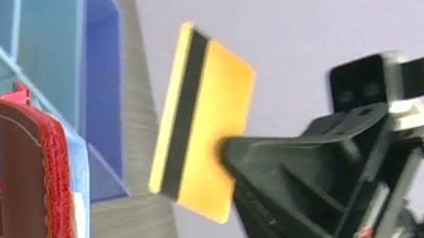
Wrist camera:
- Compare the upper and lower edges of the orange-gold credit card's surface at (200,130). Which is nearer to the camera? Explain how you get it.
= Normal (right, down, forward): x=0.71, y=-0.18, z=-0.68
Result: lower
